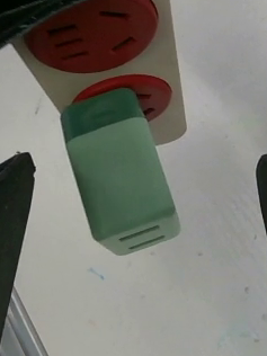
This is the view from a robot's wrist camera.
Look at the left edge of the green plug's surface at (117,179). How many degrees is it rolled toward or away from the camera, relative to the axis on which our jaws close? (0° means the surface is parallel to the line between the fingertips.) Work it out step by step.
Normal (right, down, forward): x=-0.14, y=-0.13, z=-0.98
Line between the fingertips: x=1.00, y=0.00, z=-0.04
Result: away by 6 degrees

